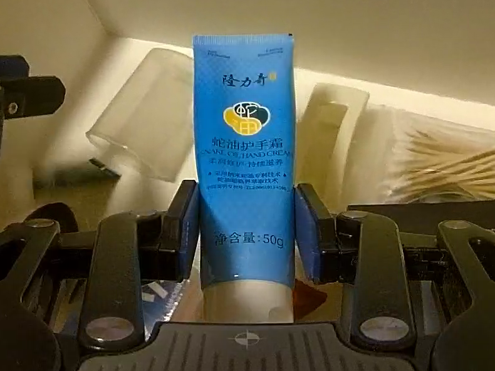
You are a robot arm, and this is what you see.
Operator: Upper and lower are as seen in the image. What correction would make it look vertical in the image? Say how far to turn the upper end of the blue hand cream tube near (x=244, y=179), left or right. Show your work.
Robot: Ends: upper (x=236, y=35); lower (x=253, y=323)
Result: turn it right by 3 degrees
